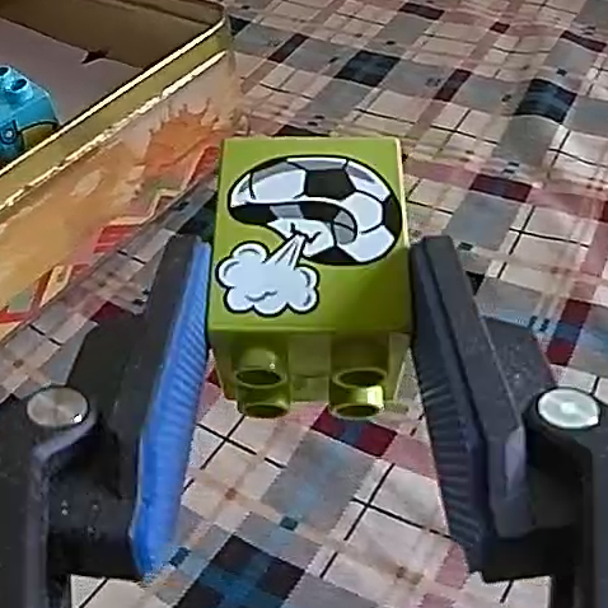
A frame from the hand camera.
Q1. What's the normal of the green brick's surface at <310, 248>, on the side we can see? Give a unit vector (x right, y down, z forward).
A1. (-0.02, -0.43, -0.90)

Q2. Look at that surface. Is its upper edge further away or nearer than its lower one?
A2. further away

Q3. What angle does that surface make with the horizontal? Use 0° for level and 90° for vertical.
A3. 18 degrees

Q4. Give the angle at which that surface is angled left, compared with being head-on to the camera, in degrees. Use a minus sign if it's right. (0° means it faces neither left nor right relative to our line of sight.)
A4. 1

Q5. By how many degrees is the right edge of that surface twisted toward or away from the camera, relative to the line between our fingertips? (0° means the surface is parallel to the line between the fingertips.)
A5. 2 degrees toward

